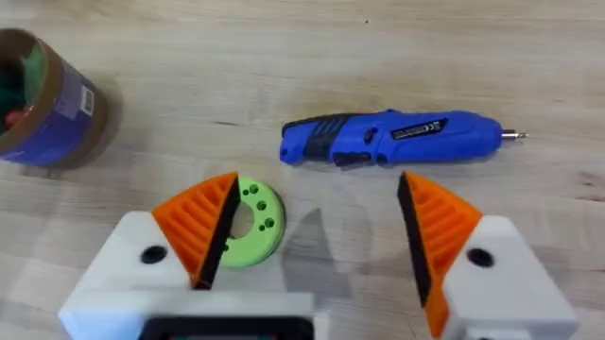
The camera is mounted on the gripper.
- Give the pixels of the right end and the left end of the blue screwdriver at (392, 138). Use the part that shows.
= (526, 134) and (279, 142)
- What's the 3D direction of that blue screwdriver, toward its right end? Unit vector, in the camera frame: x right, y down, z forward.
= x=0.97, y=-0.02, z=-0.24
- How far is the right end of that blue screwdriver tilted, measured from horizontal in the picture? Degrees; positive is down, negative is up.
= -2
